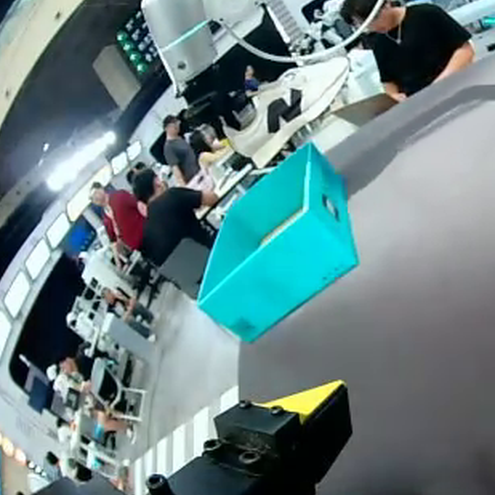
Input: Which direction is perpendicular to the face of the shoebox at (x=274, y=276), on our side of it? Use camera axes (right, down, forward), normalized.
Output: x=-0.10, y=0.58, z=-0.81
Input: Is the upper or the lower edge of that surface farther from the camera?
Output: lower
